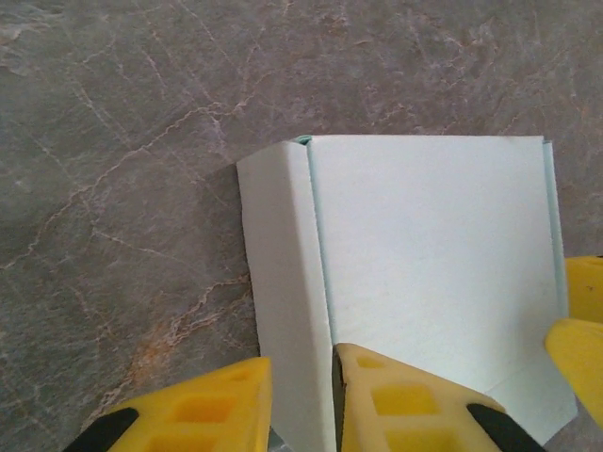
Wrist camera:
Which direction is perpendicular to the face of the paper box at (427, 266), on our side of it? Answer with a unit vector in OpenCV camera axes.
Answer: x=0.53, y=-0.05, z=-0.84
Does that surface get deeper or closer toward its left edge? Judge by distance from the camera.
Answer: closer
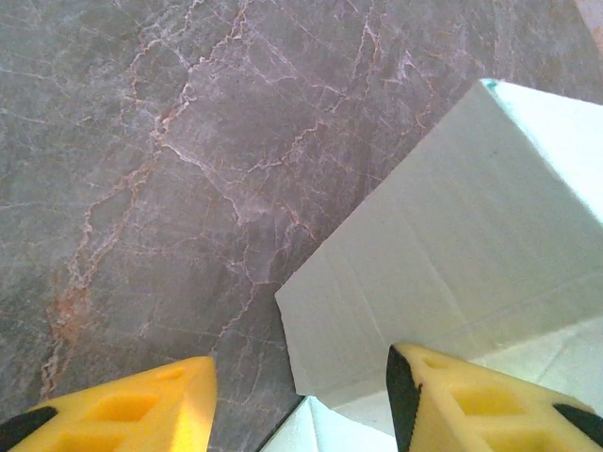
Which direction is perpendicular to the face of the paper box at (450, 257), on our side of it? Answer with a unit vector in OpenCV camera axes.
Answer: x=-0.83, y=0.05, z=-0.55
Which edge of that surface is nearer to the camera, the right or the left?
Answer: right
